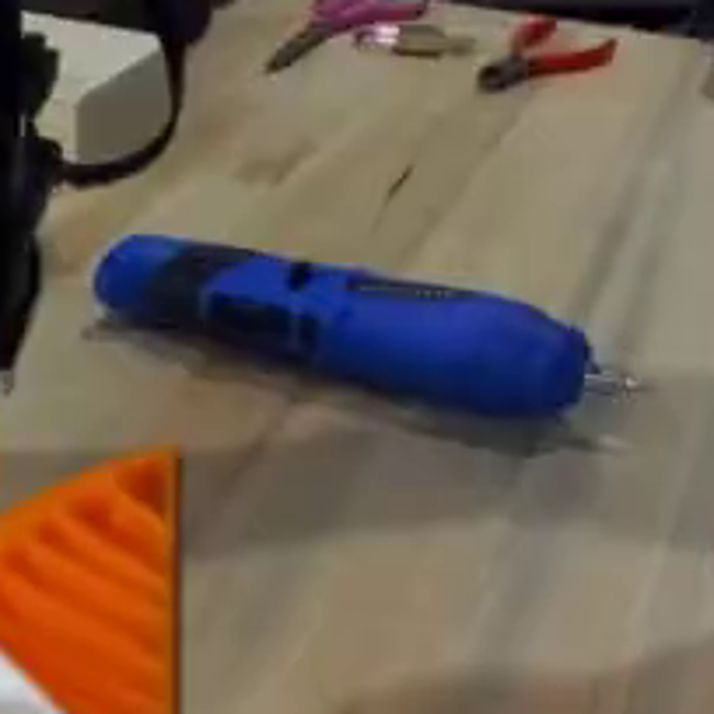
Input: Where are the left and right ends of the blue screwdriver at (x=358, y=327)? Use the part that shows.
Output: (x=97, y=267) and (x=637, y=392)
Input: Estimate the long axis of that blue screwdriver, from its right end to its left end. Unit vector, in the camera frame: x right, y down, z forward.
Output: (-0.93, -0.23, 0.27)
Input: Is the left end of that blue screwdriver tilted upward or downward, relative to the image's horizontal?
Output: up
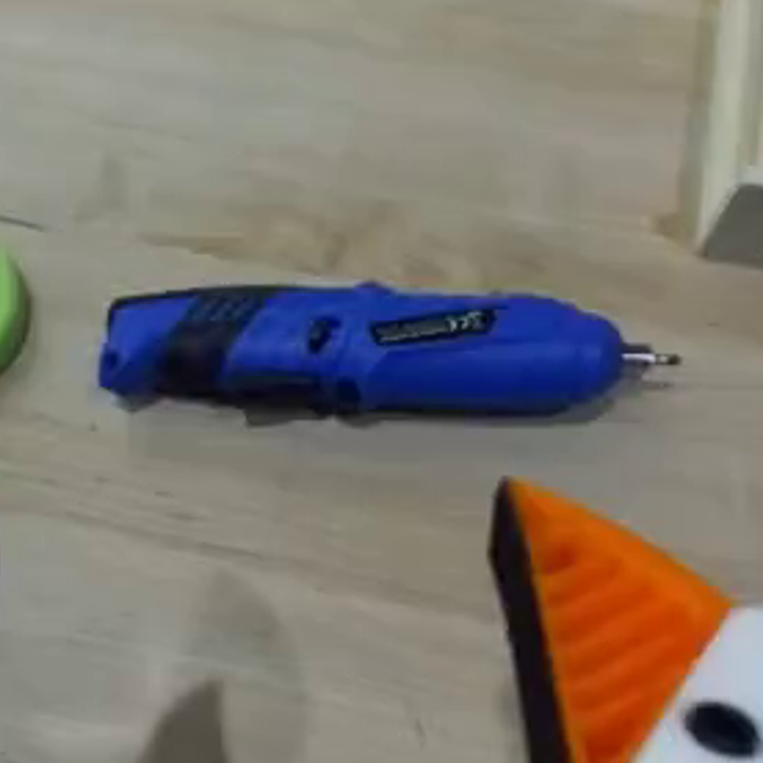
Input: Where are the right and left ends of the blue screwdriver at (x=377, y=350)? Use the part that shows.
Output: (x=679, y=358) and (x=100, y=344)
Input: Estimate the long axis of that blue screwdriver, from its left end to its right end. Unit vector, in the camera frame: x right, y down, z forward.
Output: (1.00, 0.03, 0.02)
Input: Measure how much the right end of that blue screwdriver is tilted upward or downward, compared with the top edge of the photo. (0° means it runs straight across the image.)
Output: 1 degree down
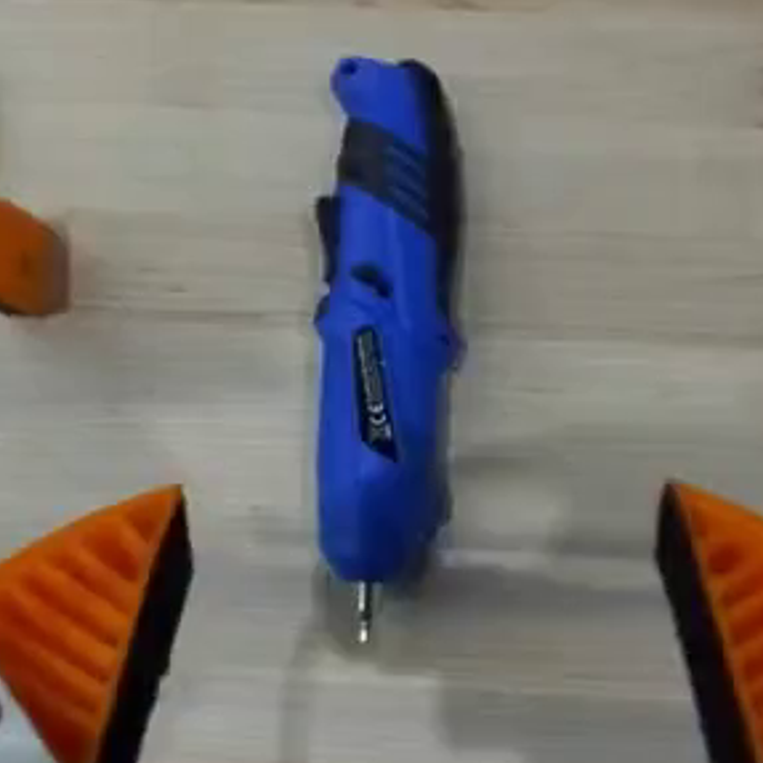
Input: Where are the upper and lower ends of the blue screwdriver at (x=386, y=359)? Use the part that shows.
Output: (x=402, y=61) and (x=371, y=639)
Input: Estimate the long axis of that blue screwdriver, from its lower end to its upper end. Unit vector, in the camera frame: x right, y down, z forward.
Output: (0.06, -0.99, 0.15)
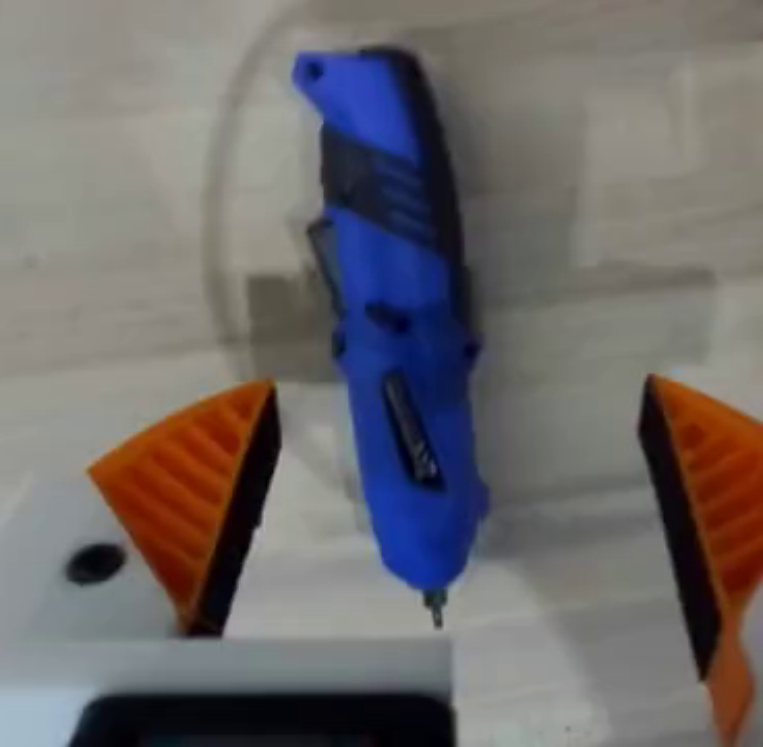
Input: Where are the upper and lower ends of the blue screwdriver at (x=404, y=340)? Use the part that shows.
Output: (x=369, y=45) and (x=439, y=627)
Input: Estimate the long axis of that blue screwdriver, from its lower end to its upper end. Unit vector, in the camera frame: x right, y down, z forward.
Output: (-0.12, -0.96, -0.24)
